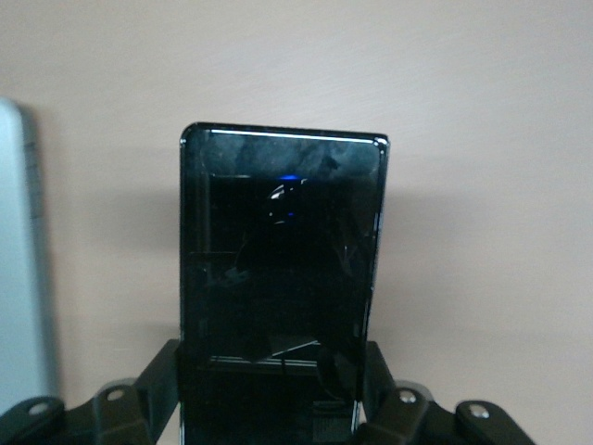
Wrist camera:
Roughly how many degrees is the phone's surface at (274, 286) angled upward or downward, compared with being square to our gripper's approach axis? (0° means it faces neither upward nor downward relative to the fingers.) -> down by 6°
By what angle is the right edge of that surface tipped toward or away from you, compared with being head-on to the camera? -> toward by 4°
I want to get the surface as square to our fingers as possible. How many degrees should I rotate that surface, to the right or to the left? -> turn it right by 1°
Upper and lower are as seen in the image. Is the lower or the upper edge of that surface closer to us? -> upper
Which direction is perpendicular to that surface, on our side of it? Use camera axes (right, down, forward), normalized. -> [-0.01, 0.22, -0.97]
